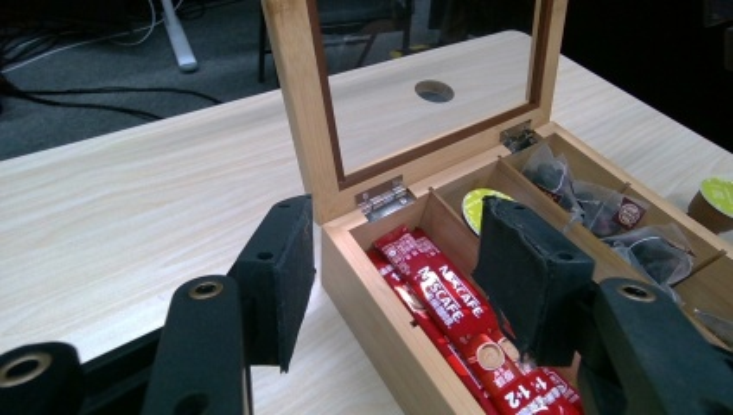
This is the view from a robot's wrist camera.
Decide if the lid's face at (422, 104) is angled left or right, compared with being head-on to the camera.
right
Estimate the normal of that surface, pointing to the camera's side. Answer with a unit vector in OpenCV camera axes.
(0.53, 0.25, -0.81)
